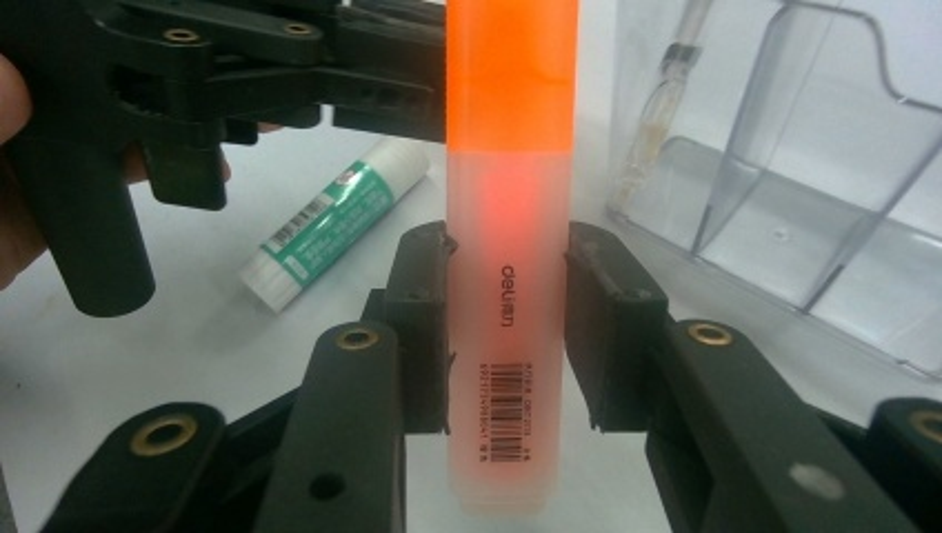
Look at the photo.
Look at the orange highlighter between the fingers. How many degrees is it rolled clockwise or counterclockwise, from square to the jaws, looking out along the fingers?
0 degrees
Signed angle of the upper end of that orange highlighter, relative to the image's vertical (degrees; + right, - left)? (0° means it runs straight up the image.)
1
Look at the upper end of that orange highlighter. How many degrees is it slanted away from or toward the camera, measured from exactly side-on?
12 degrees toward
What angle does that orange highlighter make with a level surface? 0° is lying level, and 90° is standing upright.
44 degrees
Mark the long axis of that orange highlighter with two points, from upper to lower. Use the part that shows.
(x=509, y=0) and (x=500, y=513)
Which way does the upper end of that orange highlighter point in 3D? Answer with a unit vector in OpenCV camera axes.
x=0.00, y=-0.98, z=-0.18
